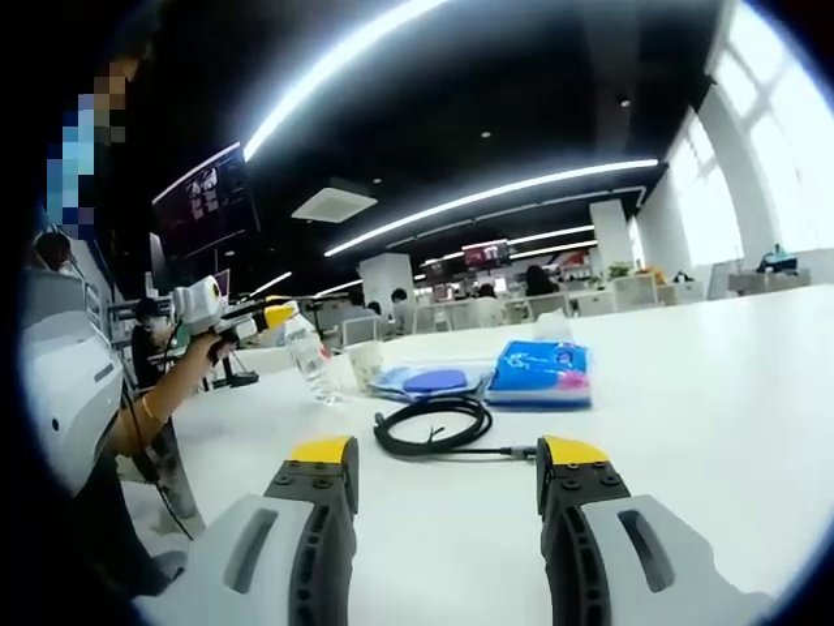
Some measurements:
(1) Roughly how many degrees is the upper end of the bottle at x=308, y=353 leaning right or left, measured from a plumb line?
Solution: 17° left.
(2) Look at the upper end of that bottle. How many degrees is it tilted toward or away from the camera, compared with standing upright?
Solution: 0°.
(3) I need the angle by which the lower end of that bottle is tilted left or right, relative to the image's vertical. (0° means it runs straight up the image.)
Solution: 27° right.
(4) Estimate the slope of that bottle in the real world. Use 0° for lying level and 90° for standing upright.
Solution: 73°.
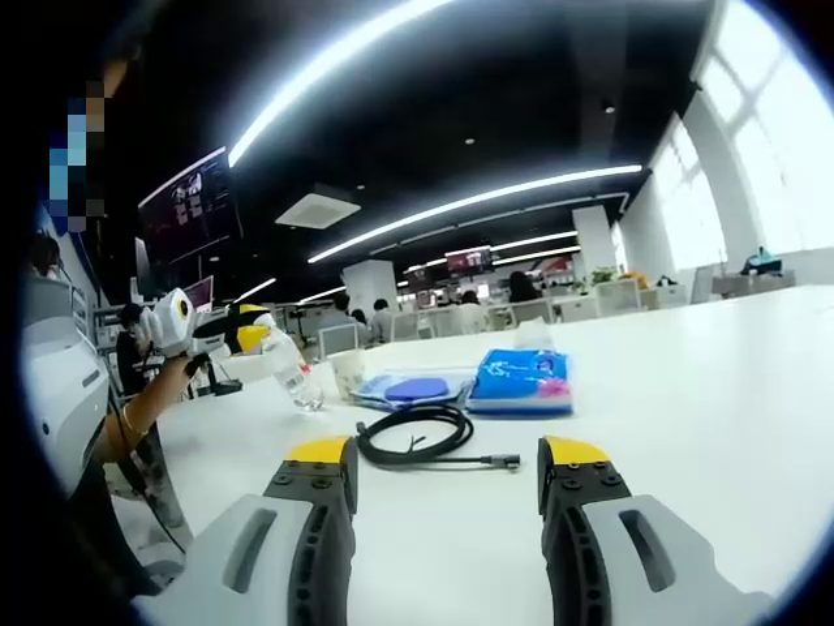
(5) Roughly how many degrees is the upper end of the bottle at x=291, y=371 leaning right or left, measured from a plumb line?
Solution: 19° left.
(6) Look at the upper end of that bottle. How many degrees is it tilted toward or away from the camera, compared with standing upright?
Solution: 21° toward.
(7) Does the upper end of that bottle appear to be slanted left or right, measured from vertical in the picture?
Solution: Left.
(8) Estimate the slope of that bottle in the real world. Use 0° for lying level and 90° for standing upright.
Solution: 62°.
